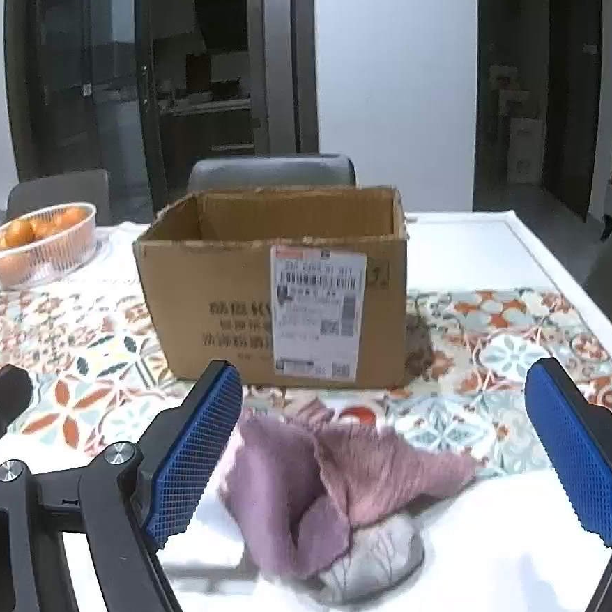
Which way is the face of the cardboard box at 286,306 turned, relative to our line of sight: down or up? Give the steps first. Normal (right, down, forward): (-0.15, 0.54, -0.83)
Result: down
